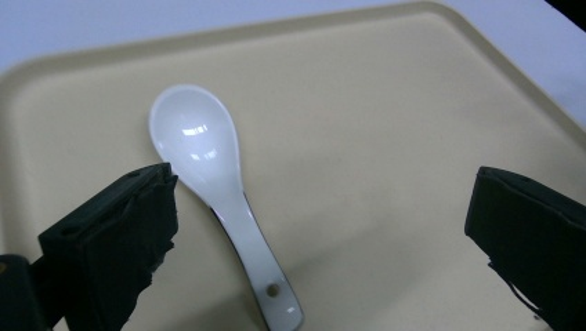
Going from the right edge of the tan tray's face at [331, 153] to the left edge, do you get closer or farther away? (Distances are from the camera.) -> closer
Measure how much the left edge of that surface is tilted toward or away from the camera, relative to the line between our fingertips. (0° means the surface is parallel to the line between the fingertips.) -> 12 degrees toward the camera
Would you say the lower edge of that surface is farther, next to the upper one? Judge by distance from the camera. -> no
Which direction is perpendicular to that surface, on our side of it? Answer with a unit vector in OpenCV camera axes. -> (0.20, -0.49, -0.85)
